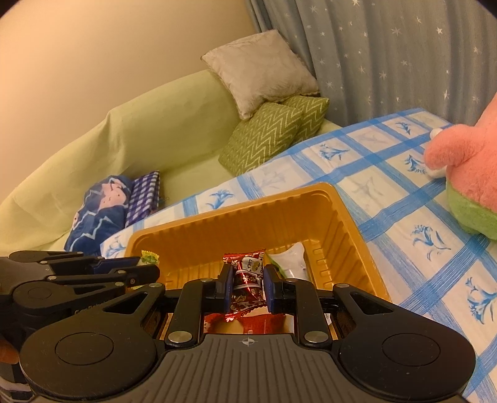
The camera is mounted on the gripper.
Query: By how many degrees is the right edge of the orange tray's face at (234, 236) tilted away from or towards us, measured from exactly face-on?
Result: Towards by 3 degrees
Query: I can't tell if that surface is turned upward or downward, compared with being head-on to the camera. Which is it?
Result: Down
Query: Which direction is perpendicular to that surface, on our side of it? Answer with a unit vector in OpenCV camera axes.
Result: [0.00, 0.41, -0.91]
